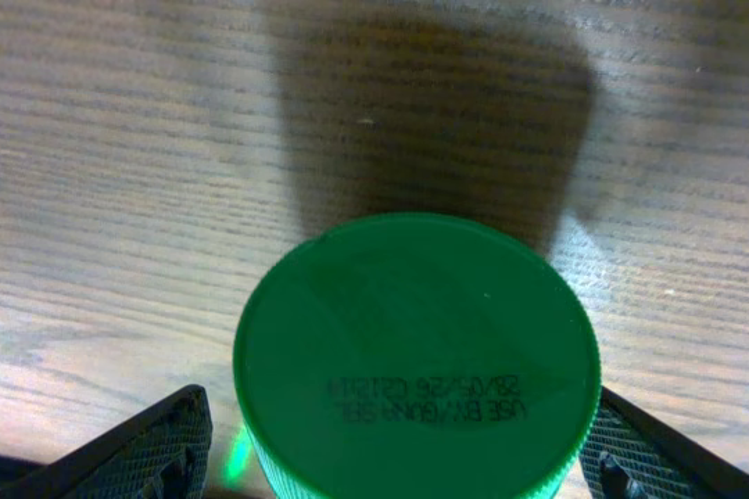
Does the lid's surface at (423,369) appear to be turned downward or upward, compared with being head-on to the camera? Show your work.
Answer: Normal (right, down, forward): x=-0.02, y=-0.43, z=-0.90
Result: up
